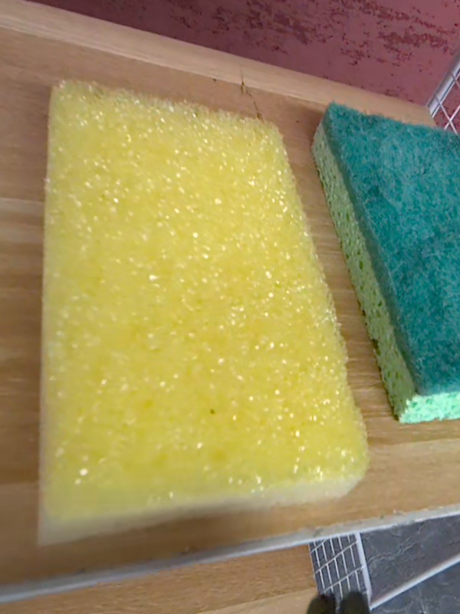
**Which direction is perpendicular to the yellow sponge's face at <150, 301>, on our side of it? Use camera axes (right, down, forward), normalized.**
(0.24, -0.59, -0.77)

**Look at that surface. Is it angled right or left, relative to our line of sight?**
Right.

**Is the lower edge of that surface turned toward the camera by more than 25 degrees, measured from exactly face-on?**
Yes.

